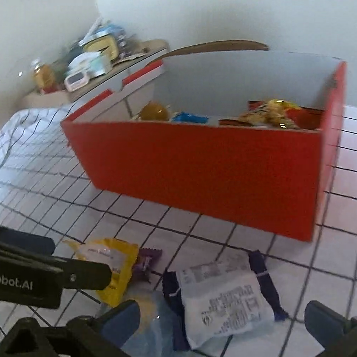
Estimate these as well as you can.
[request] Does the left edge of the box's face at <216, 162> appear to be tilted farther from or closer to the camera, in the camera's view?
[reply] Farther
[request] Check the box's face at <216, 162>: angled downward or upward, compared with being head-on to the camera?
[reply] Down
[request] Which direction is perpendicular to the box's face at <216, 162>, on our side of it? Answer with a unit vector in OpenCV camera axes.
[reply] [-0.49, 0.69, -0.53]
